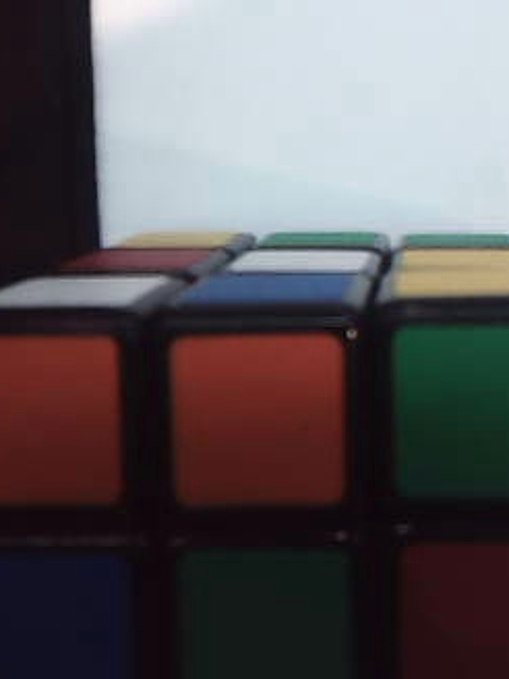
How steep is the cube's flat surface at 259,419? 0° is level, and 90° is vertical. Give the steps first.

Normal (right, down, forward): [-0.14, 0.24, -0.96]
Up: [-0.11, 0.24, -0.96]
Result: 2 degrees

